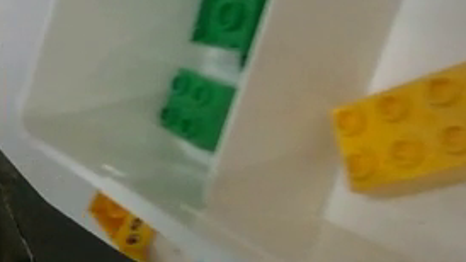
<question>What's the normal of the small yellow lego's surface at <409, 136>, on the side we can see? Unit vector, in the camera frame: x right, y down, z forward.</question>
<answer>(-0.75, -0.11, -0.66)</answer>
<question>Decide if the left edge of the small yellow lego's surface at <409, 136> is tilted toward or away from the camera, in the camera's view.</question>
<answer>away</answer>
